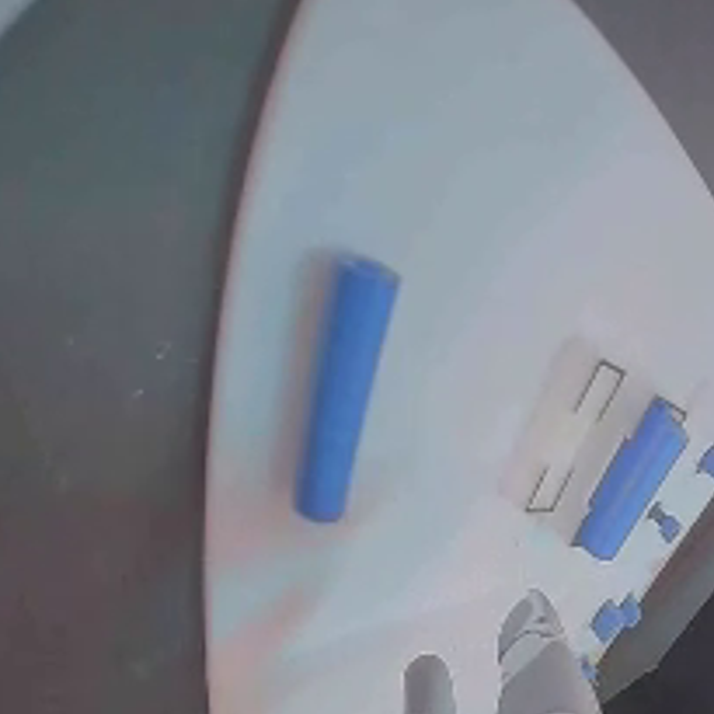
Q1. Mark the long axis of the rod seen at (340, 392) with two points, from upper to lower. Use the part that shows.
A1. (370, 261) and (319, 522)

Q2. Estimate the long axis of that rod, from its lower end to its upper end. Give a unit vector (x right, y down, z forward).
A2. [0.23, -0.93, -0.29]

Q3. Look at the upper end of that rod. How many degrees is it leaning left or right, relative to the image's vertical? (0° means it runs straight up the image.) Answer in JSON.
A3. {"direction": "right", "degrees": 11}

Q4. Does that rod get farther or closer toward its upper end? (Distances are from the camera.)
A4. Closer

